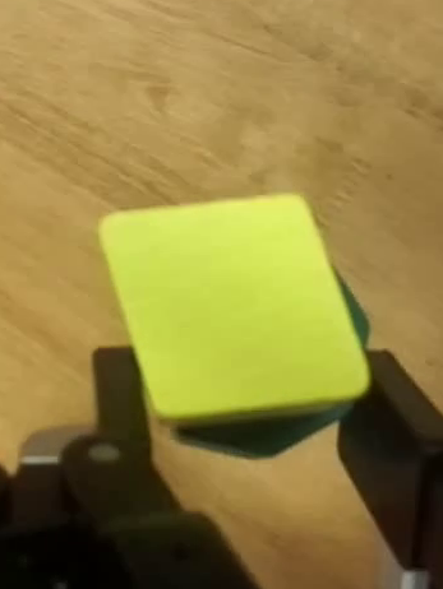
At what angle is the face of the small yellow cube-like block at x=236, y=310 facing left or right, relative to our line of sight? 6 degrees right.
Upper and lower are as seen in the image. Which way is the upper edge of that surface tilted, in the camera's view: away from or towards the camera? Away.
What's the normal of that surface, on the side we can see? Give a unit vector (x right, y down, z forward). x=0.09, y=-0.43, z=-0.90
